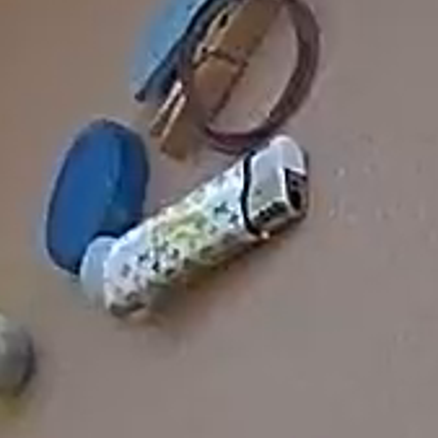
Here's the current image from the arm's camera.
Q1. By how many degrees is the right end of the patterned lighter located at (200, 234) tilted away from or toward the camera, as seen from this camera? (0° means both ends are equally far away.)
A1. Toward by 41 deg.

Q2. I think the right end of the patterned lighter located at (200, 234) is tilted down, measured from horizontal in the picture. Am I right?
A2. No.

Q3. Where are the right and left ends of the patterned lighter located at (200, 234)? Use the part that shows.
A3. (312, 169) and (89, 301)

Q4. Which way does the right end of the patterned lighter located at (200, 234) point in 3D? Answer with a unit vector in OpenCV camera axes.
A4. (0.67, -0.37, -0.65)

